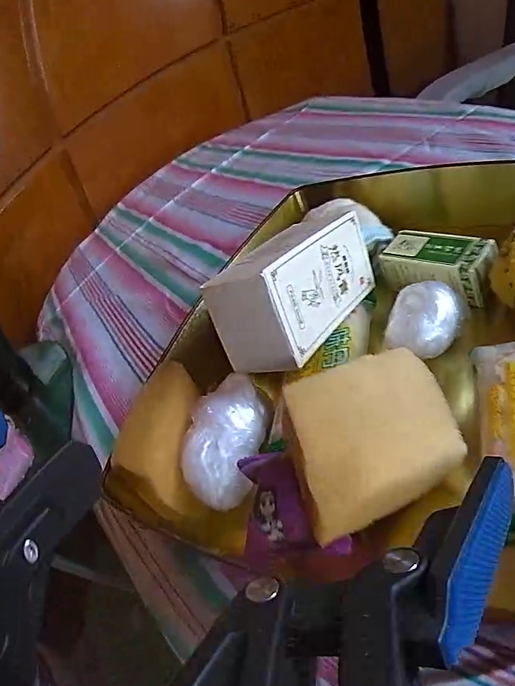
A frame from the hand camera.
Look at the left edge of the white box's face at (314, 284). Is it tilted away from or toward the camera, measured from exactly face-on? Toward the camera
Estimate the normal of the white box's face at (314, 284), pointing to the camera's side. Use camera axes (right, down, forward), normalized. x=0.71, y=-0.07, z=-0.70
